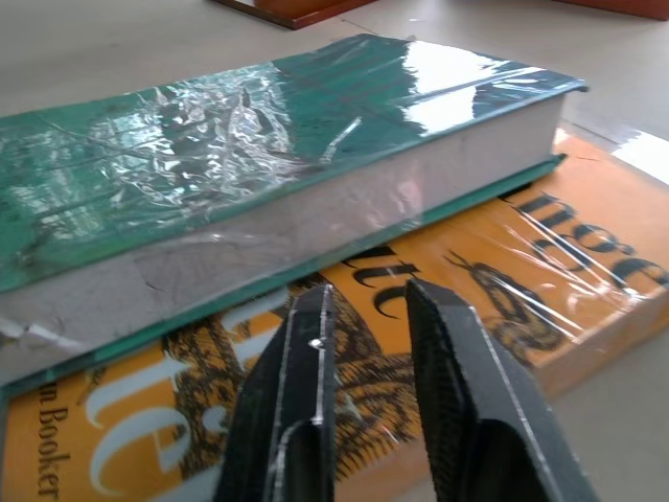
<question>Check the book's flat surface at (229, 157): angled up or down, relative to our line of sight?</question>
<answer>Up</answer>
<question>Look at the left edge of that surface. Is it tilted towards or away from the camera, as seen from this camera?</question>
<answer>Away from the camera</answer>
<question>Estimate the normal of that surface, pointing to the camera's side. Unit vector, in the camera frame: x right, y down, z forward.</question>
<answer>(-0.12, -0.77, -0.63)</answer>
